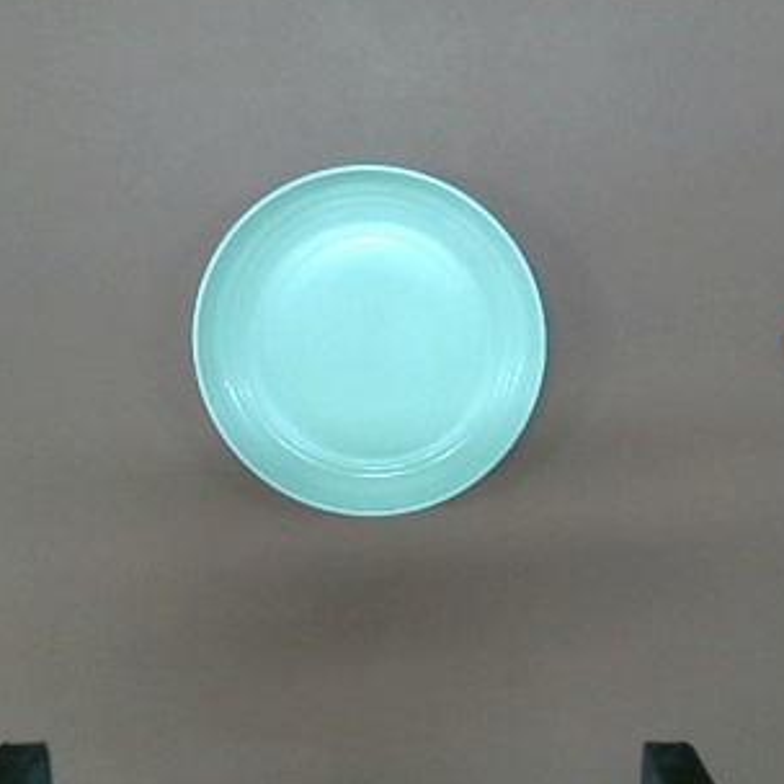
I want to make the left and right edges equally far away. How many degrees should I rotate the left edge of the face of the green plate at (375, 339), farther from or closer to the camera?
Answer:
turn it 3° closer to the camera
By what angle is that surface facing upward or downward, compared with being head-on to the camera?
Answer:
5° down
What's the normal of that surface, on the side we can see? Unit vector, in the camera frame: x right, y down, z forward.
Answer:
[-0.03, 0.14, -0.99]
